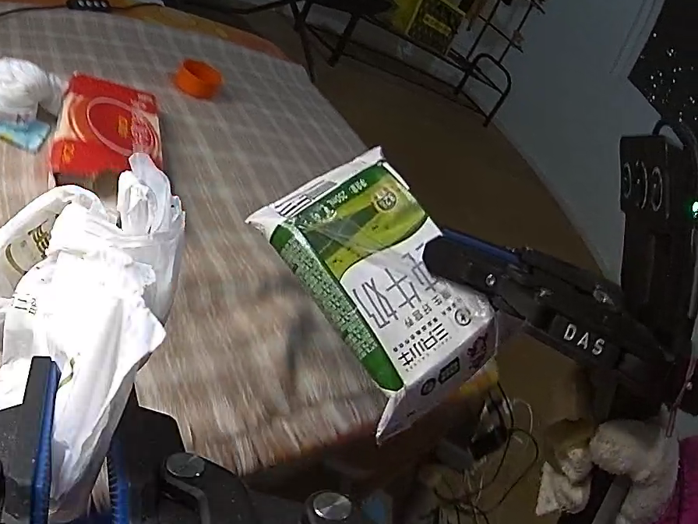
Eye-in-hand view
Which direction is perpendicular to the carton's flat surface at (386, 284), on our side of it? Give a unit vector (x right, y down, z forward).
x=0.10, y=-0.42, z=-0.90

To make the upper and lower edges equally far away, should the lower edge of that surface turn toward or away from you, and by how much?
turn it away from me by 23 degrees

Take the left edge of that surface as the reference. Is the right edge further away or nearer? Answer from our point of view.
further away

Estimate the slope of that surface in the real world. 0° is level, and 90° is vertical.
38 degrees

